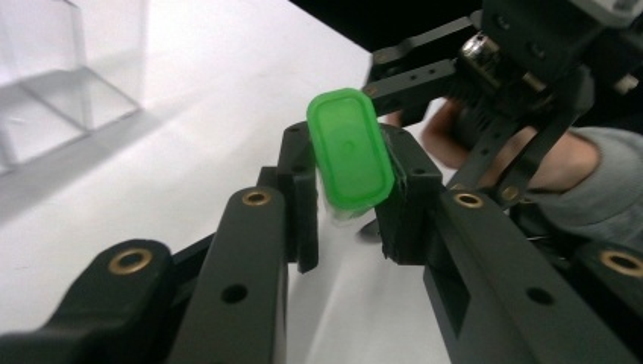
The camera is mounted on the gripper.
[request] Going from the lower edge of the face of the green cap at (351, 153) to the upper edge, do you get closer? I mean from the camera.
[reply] no
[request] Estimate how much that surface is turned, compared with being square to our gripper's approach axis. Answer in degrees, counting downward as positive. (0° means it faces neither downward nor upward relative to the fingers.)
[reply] -25
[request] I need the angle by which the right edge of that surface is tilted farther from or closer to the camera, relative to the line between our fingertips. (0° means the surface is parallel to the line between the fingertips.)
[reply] 0°
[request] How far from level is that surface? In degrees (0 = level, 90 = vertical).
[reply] 41°
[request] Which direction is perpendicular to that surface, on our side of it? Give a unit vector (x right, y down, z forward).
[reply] (0.00, -0.14, -0.99)
